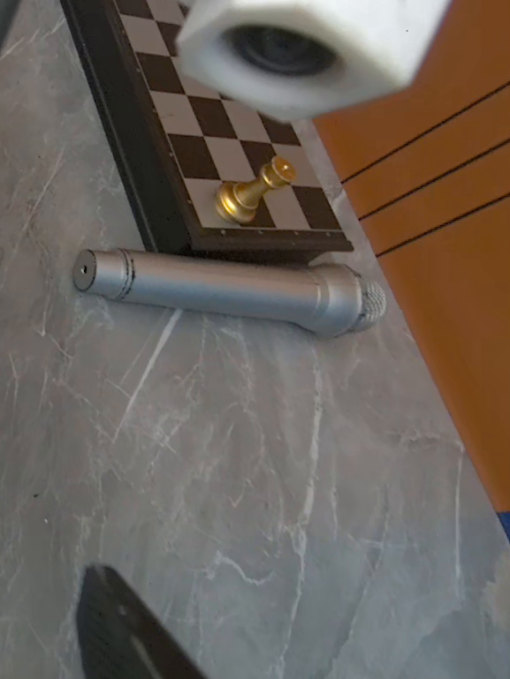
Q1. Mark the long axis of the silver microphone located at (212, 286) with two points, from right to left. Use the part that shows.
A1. (385, 308) and (72, 269)

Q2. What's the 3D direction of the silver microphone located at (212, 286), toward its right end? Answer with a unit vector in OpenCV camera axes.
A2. x=0.70, y=0.05, z=0.72

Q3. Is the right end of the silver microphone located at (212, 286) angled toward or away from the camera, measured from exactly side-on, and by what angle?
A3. away by 44°

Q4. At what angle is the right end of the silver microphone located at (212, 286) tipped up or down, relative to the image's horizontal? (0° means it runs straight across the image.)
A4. down by 7°

